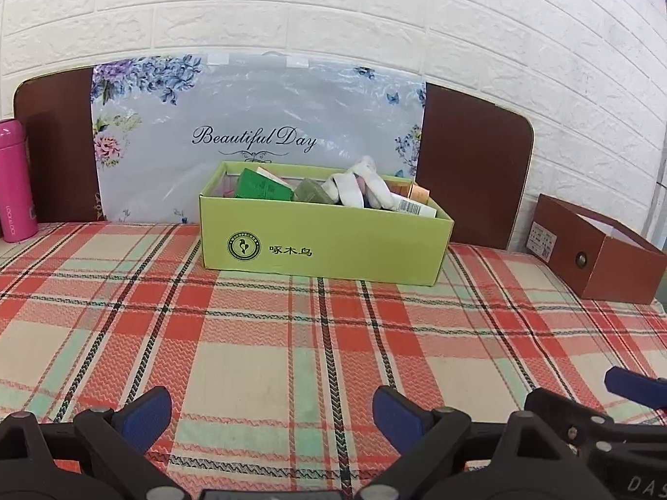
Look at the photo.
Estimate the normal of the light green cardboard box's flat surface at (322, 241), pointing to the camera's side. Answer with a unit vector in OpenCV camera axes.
(0.10, 0.47, -0.87)
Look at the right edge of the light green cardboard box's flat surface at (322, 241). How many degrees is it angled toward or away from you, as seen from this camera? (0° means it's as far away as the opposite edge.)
5° away from me.
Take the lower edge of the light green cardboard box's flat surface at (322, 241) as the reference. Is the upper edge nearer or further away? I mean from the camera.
Nearer.
